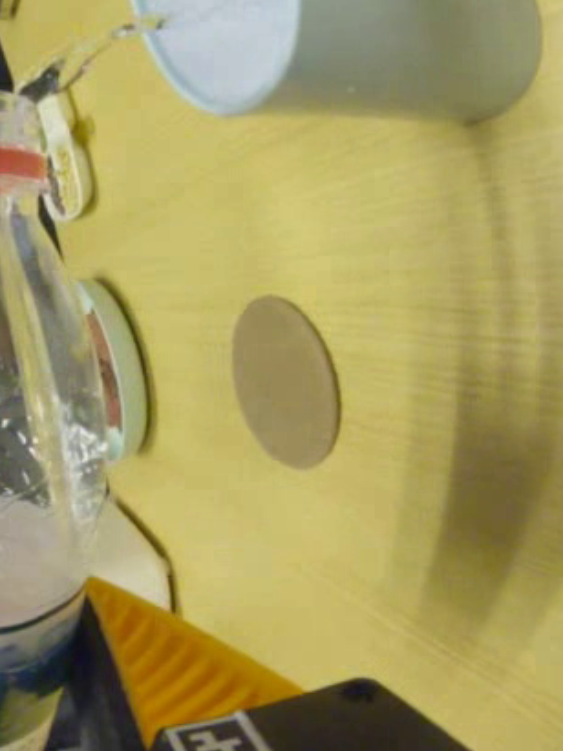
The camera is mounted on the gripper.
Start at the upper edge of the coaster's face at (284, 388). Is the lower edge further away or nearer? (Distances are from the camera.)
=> further away
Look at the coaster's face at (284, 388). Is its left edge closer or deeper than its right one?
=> deeper
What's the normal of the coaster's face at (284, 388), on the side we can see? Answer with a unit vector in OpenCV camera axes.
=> (-0.82, 0.20, -0.53)
